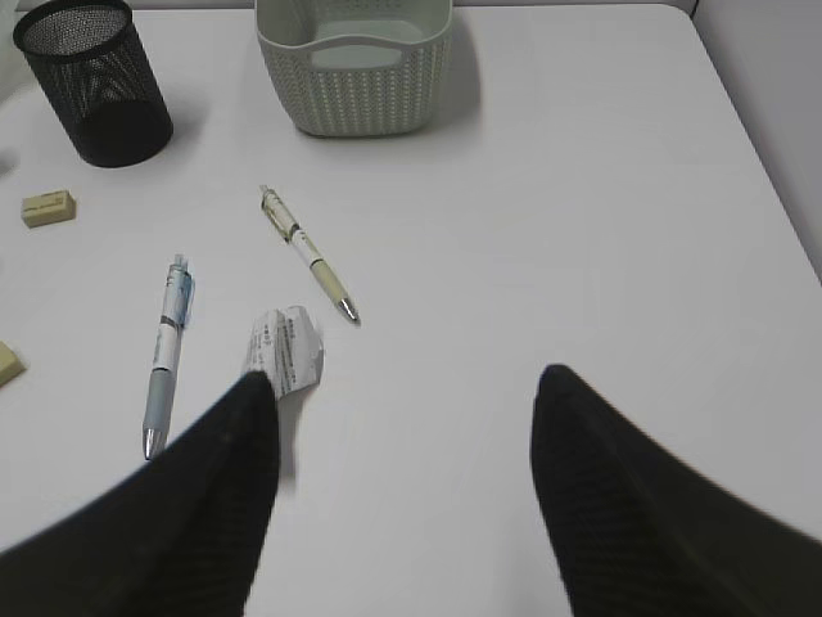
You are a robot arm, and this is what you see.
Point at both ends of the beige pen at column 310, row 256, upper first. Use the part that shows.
column 258, row 187 and column 360, row 322
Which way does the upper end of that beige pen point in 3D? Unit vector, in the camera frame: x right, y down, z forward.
(-0.55, -0.67, 0.51)
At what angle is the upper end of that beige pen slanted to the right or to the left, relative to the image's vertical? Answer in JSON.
{"direction": "left", "degrees": 37}
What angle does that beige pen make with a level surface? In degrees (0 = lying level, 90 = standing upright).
1°
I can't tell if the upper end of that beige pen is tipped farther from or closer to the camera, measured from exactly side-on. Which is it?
Farther
